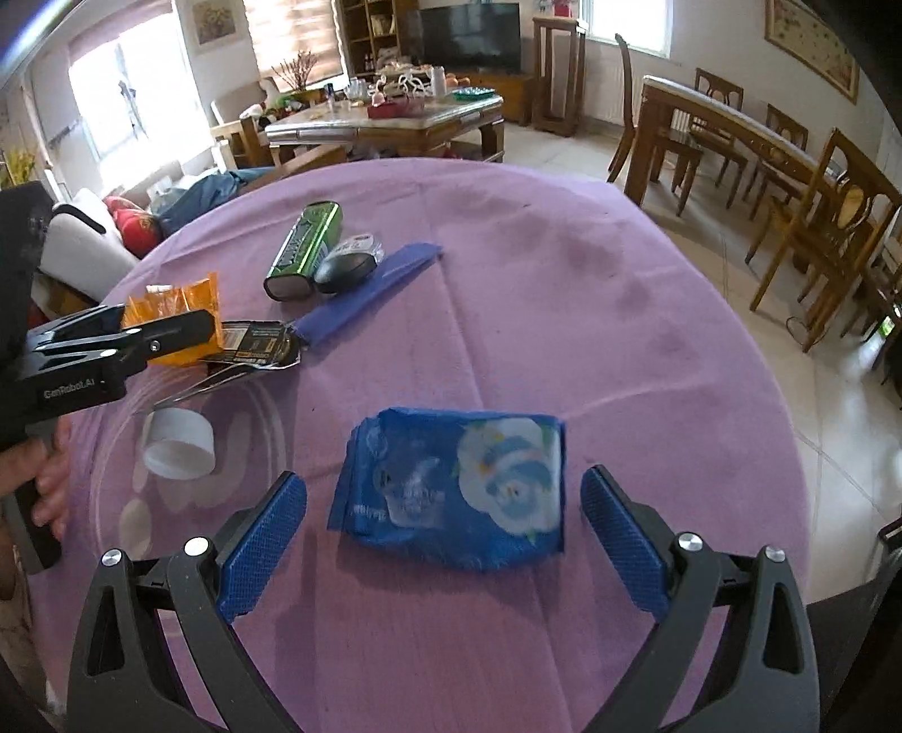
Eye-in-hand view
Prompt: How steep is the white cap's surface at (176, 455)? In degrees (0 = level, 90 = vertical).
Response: 83°

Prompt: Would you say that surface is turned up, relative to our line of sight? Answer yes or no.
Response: no

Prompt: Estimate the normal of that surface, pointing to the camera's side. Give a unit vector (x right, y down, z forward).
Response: (0.41, 0.65, -0.64)

